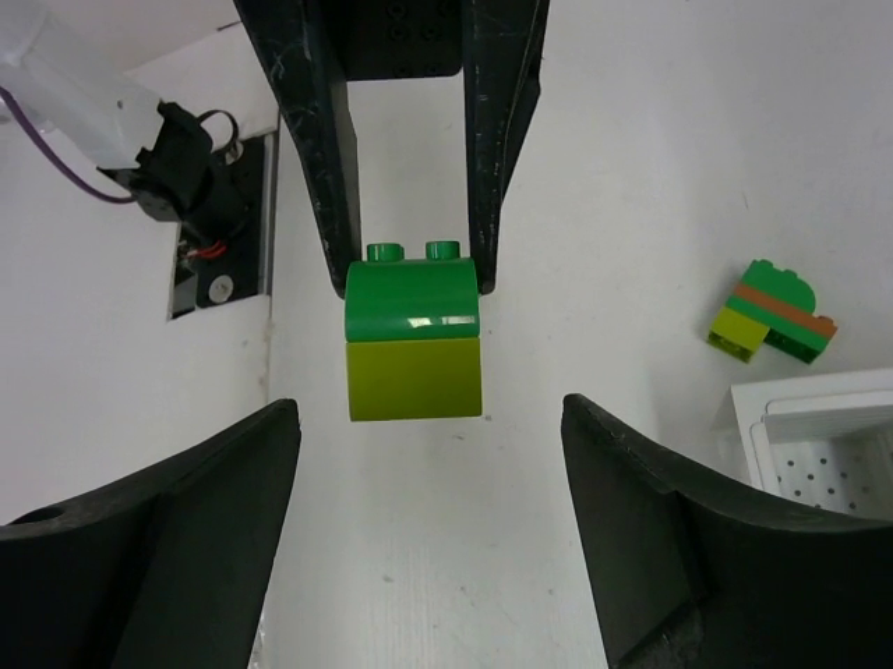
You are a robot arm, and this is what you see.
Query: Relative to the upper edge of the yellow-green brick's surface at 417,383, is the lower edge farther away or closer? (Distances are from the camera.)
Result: Farther away
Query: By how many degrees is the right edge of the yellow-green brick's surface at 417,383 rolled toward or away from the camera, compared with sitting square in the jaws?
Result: 2° away
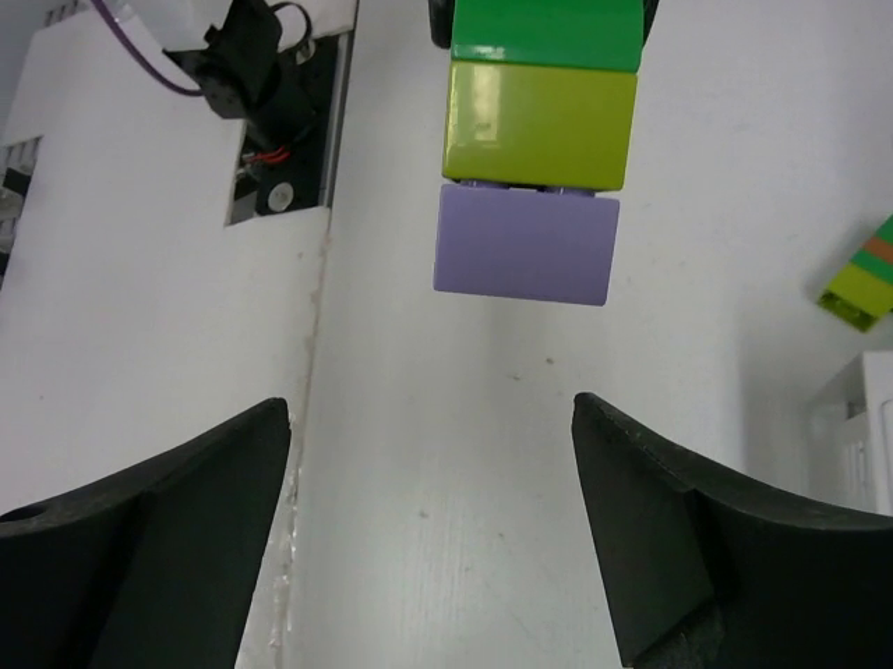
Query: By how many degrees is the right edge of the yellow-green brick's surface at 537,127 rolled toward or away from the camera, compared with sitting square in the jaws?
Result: 2° toward
